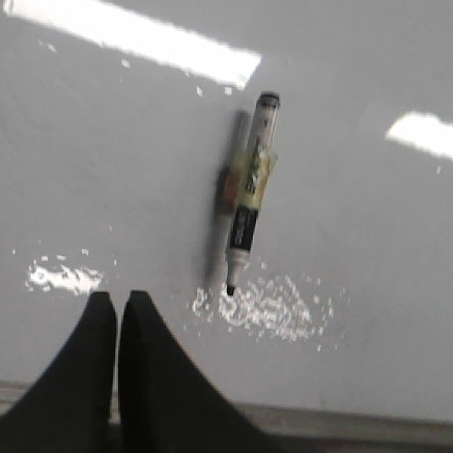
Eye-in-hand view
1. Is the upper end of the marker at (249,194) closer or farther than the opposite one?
farther
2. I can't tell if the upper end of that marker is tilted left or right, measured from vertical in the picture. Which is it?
right
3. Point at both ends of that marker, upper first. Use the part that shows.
(268,92) and (230,295)
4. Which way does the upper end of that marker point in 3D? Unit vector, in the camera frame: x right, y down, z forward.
x=0.19, y=-0.97, z=0.15
